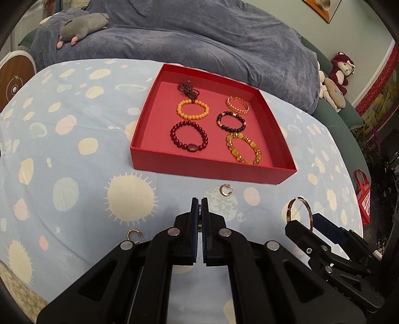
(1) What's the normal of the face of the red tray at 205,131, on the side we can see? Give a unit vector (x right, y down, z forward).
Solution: (0.27, -0.52, -0.81)
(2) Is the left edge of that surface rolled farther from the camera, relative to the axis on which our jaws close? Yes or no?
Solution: No.
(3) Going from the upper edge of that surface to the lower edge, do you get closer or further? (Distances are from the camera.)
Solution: Closer.
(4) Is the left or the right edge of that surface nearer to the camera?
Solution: The left edge.
